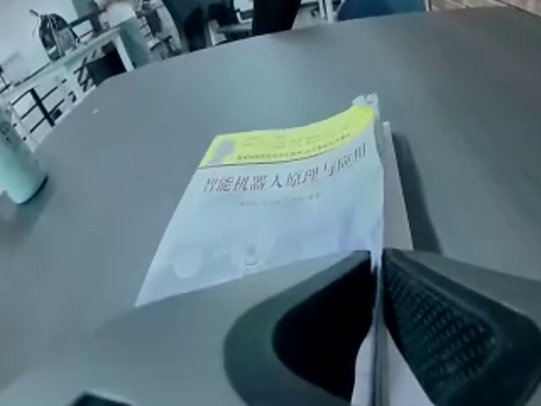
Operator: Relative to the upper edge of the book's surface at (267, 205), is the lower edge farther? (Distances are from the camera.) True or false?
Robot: False
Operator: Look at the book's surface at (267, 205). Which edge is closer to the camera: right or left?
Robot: The right edge
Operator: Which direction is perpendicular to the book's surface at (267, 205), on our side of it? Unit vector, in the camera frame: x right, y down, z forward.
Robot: x=-0.33, y=-0.58, z=-0.74
